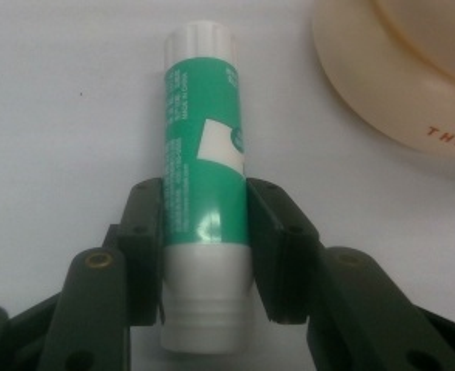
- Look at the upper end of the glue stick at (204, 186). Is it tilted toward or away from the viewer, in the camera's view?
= Away
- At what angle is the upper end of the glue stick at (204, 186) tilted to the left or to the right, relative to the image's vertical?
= Left by 2 degrees
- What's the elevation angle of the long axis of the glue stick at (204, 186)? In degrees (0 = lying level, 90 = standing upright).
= 7 degrees
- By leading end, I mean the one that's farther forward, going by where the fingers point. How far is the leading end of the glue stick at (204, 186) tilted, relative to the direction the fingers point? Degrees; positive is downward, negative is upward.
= -63
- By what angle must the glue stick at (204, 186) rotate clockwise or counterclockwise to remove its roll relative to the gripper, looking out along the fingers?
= Turn it CW by 1 degree
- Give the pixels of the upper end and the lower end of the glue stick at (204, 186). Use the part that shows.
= (199, 21) and (209, 353)
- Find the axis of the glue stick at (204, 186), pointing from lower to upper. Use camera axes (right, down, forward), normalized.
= x=-0.04, y=-0.99, z=0.16
